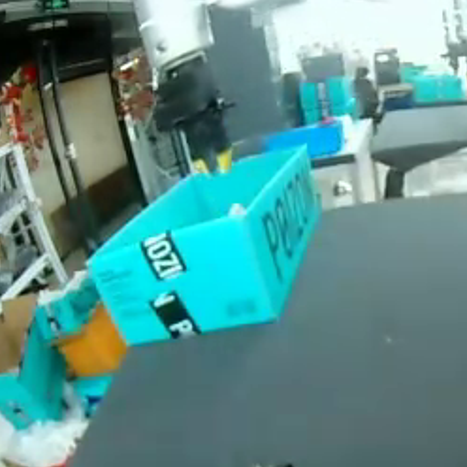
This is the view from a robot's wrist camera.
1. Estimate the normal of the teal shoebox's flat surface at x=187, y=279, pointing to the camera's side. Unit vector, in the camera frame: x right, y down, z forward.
[-0.31, 0.40, -0.86]
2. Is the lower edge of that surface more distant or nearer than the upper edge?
More distant
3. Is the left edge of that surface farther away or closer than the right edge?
Farther away
